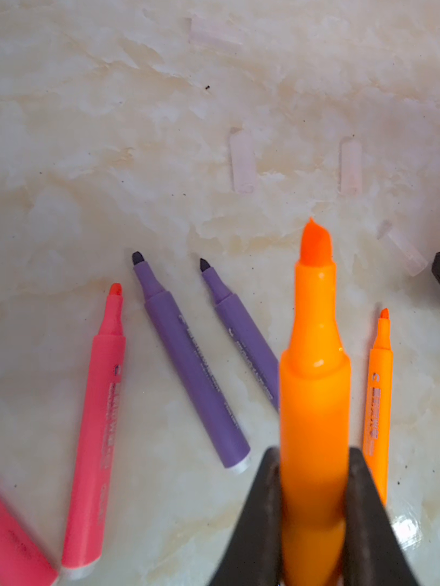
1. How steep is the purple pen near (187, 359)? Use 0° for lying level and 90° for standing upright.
1 deg.
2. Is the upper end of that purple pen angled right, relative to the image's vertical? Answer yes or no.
No.
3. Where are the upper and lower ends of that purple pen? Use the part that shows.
(134, 252) and (242, 470)
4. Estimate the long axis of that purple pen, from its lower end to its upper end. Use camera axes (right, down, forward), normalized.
(-0.47, -0.87, 0.13)
